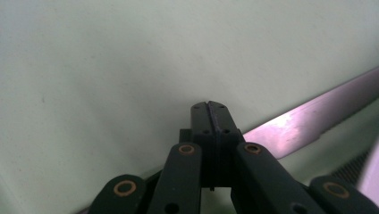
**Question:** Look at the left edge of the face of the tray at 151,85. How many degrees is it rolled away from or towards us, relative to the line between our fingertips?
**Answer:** 7° away from us

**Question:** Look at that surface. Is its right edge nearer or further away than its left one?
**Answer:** nearer

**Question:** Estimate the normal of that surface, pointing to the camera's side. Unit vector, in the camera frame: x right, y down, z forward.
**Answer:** x=-0.11, y=0.02, z=-0.99

